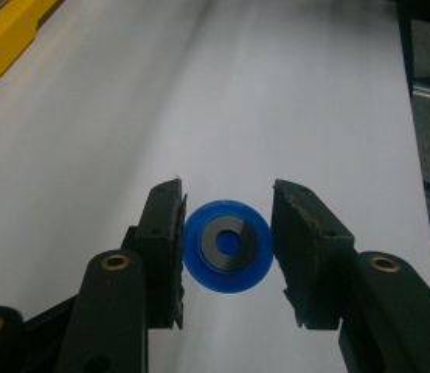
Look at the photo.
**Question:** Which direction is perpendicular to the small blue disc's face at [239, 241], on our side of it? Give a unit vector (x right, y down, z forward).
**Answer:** [0.09, -0.31, -0.95]

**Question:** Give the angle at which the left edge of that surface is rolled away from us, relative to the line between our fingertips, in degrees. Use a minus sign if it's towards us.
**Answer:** -3

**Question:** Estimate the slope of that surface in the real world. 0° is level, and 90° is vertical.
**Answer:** 14°

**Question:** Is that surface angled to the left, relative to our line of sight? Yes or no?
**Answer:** no

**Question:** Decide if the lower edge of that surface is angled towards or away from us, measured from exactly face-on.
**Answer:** towards us

